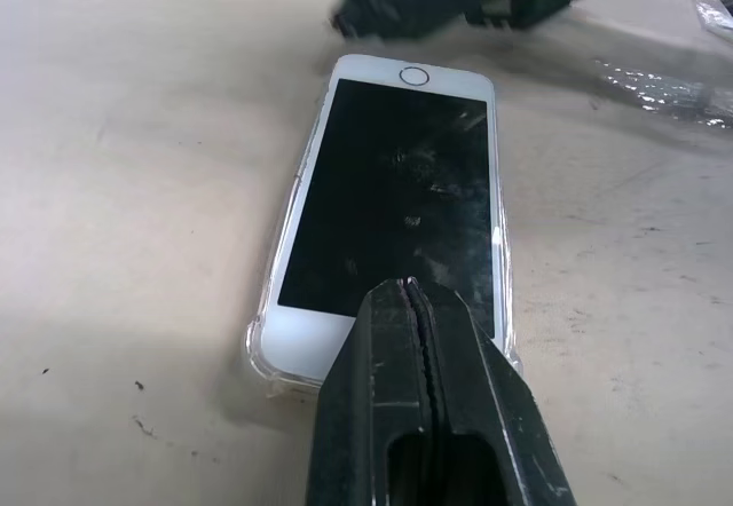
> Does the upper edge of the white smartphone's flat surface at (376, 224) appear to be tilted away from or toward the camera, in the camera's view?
Away.
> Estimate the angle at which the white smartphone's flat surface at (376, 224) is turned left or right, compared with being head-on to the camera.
Right by 8°.
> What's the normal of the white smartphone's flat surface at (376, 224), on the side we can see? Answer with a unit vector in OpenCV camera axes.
(0.09, -0.63, -0.77)
